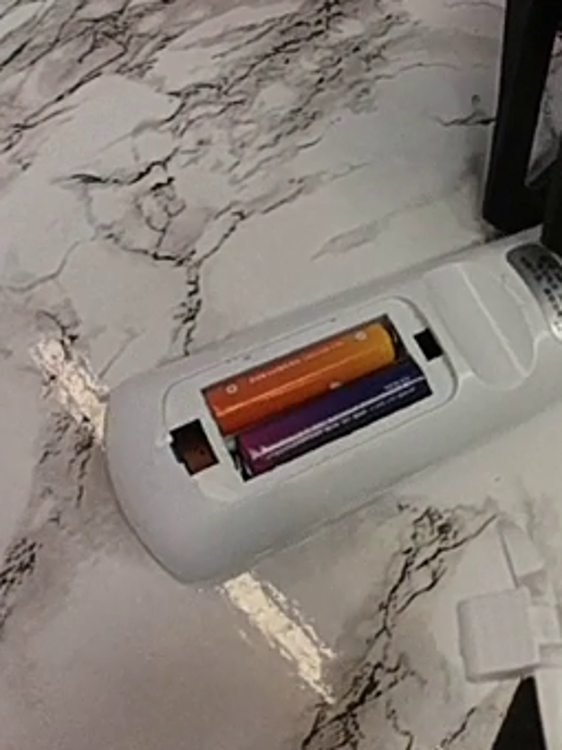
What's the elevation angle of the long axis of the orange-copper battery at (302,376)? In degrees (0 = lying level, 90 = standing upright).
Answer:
3°
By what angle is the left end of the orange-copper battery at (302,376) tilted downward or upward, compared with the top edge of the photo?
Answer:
24° down
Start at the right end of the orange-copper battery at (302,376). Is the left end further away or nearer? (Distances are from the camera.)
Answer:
nearer
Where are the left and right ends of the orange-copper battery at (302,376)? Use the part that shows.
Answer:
(212,415) and (392,337)
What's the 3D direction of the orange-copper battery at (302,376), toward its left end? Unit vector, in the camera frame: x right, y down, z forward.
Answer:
x=-0.91, y=0.39, z=-0.15
